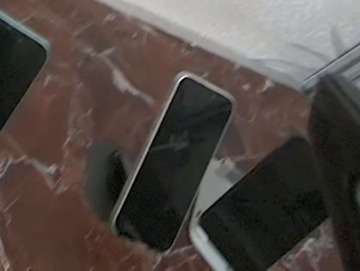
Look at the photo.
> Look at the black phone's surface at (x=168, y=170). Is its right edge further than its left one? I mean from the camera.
yep
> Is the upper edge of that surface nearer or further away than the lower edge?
nearer
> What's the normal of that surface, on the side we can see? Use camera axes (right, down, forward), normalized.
(0.47, 0.48, -0.74)
